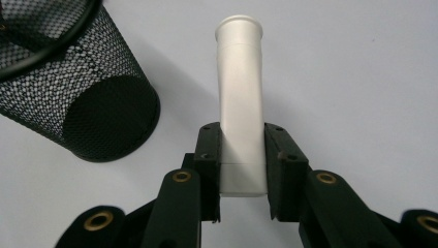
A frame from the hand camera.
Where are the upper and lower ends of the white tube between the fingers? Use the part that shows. x=239, y=15 and x=241, y=196
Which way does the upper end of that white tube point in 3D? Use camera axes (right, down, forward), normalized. (0.03, -0.93, 0.36)
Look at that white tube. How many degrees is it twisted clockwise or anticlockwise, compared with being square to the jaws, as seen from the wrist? clockwise by 2 degrees
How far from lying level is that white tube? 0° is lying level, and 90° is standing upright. 7 degrees
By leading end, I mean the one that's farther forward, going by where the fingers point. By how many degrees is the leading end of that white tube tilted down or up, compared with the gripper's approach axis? up by 51 degrees
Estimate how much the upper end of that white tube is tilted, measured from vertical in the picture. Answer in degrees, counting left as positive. 0
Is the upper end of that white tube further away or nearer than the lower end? further away
